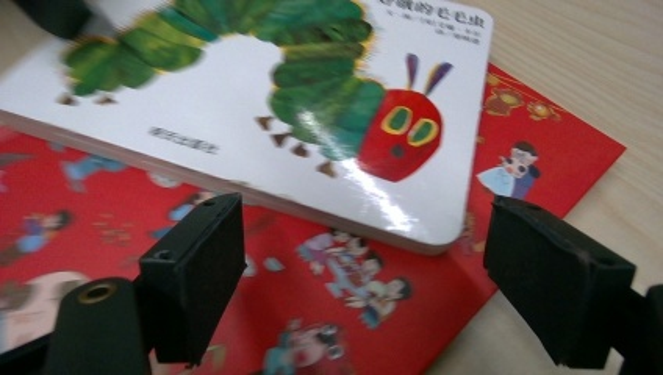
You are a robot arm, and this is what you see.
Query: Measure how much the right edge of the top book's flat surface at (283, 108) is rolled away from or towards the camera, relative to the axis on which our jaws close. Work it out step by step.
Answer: Normal (right, down, forward): [0.03, -0.48, -0.88]
Line between the fingertips: [1.00, 0.01, 0.01]
Result: 1 degree away from the camera.
